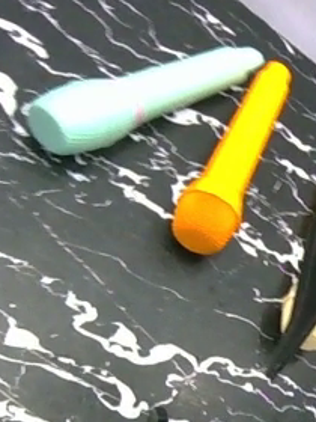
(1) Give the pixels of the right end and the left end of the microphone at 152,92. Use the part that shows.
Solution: 261,52 and 33,136
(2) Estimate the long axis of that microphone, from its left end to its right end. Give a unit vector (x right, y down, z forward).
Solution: (0.64, -0.42, 0.64)
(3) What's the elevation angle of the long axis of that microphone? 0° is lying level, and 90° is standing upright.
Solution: 5 degrees
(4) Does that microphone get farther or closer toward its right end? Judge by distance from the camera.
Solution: farther
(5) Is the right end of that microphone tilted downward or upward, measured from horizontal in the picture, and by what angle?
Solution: 20 degrees up
